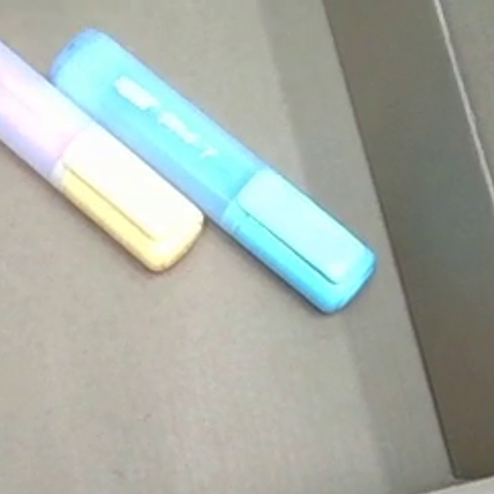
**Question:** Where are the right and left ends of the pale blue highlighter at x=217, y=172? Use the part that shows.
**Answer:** x=359, y=290 and x=64, y=47

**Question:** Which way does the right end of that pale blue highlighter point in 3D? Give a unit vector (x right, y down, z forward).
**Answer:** [0.76, 0.62, -0.20]

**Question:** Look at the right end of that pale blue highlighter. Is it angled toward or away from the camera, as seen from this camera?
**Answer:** toward the camera

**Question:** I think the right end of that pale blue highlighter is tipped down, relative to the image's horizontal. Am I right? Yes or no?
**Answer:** yes

